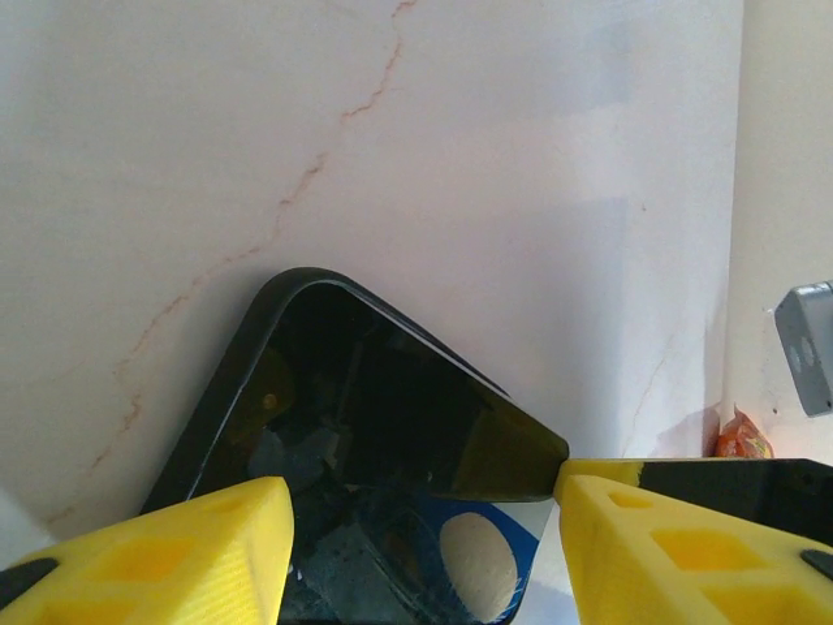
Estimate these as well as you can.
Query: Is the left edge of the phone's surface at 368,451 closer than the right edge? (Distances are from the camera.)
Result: yes
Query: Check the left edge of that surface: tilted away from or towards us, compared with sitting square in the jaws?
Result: towards us
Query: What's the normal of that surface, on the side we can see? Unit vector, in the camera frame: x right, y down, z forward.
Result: [0.71, 0.05, -0.71]
